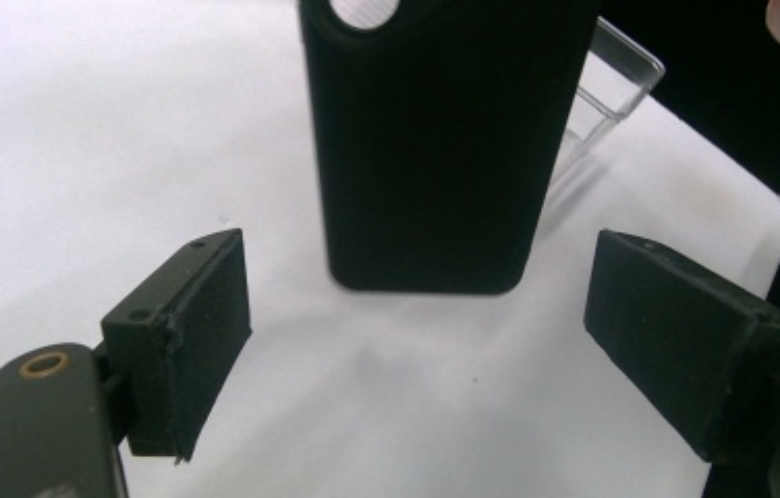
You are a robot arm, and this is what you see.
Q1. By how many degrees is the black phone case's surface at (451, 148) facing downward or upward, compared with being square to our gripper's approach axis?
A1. 20 degrees down

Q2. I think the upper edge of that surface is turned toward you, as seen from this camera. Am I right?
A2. yep

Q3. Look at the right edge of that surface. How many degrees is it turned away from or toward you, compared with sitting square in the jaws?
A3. 1 degree toward

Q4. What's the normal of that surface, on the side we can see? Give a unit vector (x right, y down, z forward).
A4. [0.01, 0.60, -0.80]

